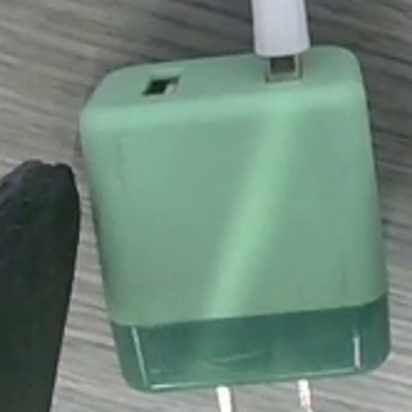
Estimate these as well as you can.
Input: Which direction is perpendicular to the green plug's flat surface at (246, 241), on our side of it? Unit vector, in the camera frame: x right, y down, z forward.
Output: x=-0.10, y=0.35, z=-0.93
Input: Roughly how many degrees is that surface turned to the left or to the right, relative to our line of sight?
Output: 4 degrees left
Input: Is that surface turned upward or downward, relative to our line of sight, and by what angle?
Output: 22 degrees down
